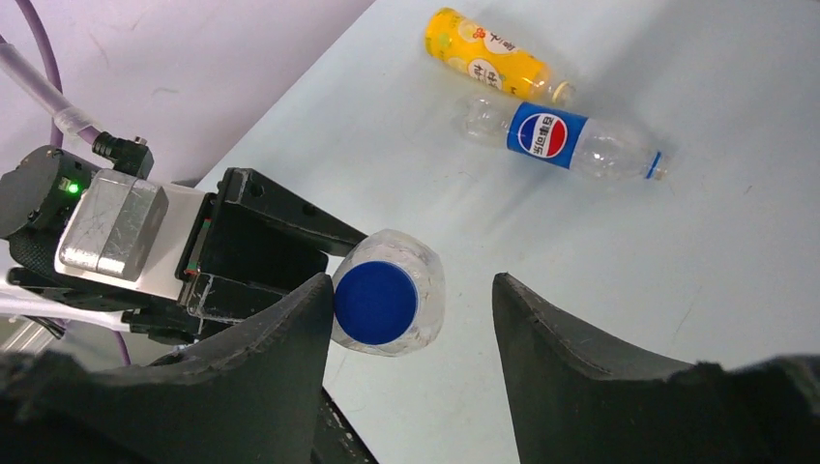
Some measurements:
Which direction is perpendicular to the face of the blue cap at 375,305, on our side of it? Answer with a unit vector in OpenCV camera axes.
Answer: x=-0.17, y=-0.16, z=-0.97
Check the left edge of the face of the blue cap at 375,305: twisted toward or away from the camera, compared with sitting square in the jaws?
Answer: away from the camera
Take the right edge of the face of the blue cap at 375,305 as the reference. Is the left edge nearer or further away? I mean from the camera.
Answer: further away
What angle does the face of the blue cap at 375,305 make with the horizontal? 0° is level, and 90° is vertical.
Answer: 17 degrees
